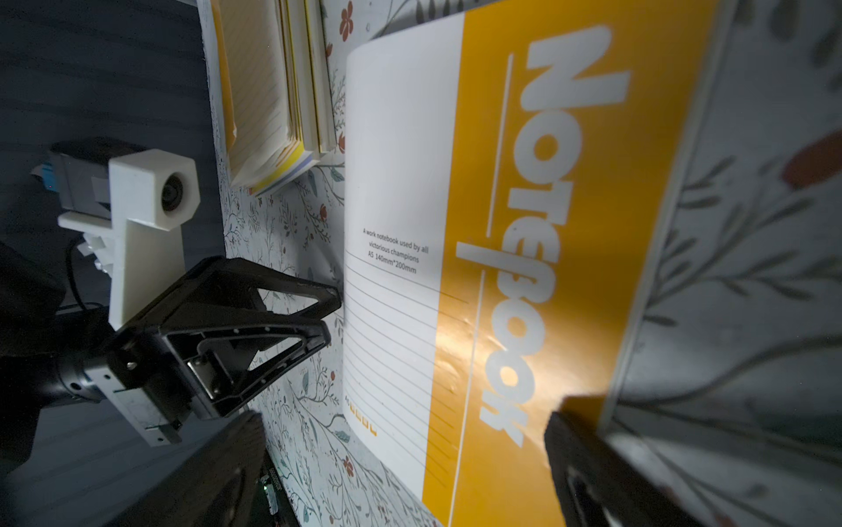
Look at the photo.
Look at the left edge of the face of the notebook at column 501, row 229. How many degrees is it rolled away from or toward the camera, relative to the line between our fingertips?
43° away from the camera
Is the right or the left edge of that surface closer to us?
the right edge
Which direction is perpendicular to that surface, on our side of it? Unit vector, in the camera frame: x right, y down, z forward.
x=-0.65, y=0.16, z=-0.74
